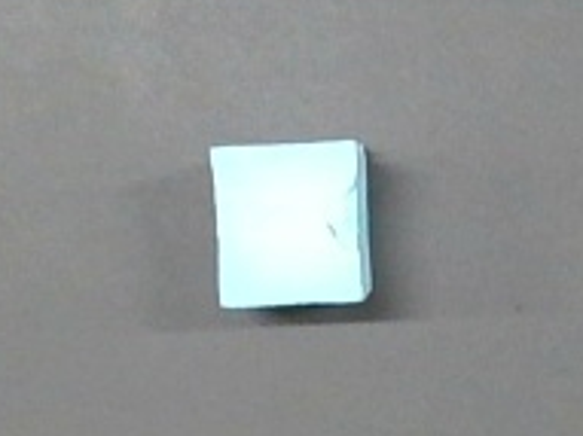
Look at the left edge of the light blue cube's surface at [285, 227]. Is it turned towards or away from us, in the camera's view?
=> away
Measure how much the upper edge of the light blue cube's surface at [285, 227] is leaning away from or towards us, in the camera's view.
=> towards by 1 degree
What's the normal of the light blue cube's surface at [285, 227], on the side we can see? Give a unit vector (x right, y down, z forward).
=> x=-0.14, y=0.01, z=-0.99
